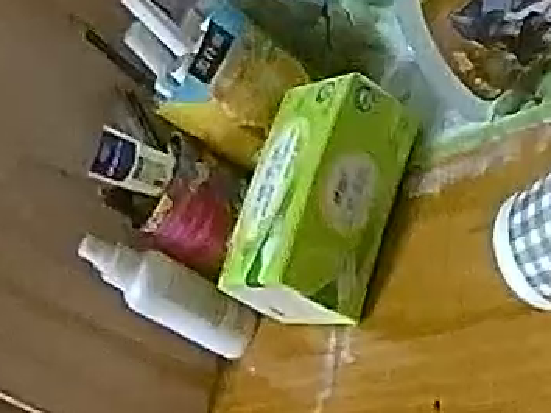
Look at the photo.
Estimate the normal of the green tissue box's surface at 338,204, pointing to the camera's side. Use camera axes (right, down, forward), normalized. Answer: [0.45, -0.08, -0.89]
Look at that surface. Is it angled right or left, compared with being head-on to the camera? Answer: Right.
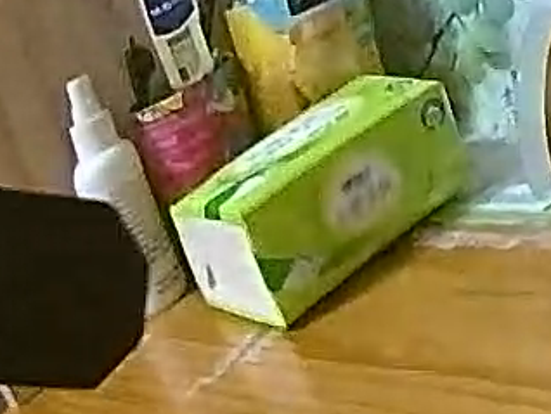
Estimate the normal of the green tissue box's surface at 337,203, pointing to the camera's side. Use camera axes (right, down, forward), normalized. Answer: [0.47, 0.06, -0.88]
